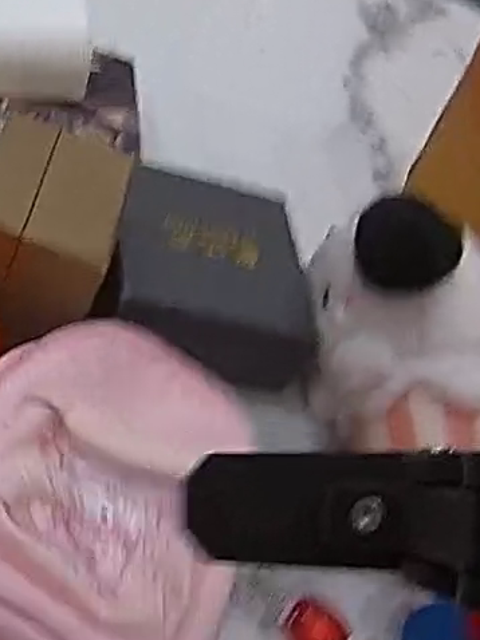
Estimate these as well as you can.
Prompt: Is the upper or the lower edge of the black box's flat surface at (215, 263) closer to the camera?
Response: Lower

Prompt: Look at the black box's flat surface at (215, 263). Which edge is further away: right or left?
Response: Right

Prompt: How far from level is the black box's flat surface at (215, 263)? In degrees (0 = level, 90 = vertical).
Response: 1 deg

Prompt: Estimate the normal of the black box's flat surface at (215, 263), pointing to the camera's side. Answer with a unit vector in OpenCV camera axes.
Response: x=0.42, y=-0.65, z=-0.64

